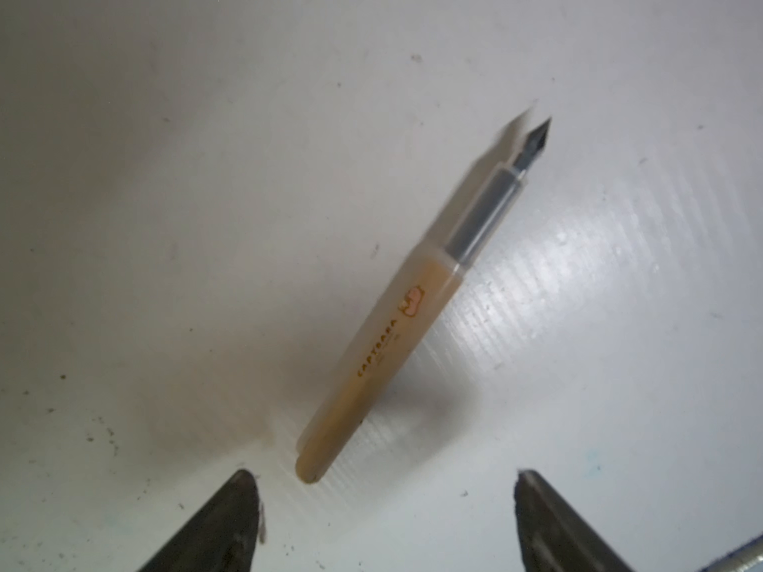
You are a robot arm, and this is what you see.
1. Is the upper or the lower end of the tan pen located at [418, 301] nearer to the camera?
upper
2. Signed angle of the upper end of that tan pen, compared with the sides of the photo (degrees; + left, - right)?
-36
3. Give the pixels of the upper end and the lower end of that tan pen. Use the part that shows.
[550, 119] and [294, 473]
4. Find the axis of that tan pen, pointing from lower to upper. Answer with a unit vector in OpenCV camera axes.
[0.58, -0.79, -0.20]
